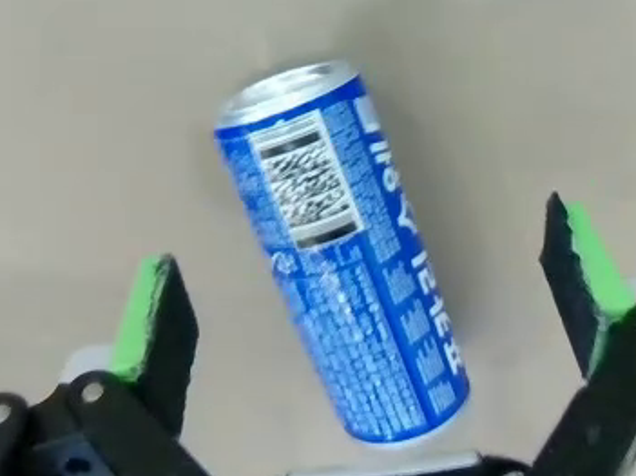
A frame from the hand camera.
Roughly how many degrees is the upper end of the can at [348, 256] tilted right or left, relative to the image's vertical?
21 deg left.
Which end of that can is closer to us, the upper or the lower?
Upper.
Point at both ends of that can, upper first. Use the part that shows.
[280, 73] and [419, 439]
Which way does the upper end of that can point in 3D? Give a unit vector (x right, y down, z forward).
x=-0.34, y=-0.88, z=-0.33
